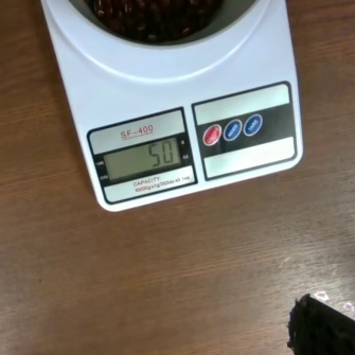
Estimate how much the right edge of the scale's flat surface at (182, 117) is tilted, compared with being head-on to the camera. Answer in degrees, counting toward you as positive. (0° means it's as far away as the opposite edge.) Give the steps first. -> Normal (right, down, forward): x=0.16, y=0.25, z=-0.96
Result: -10
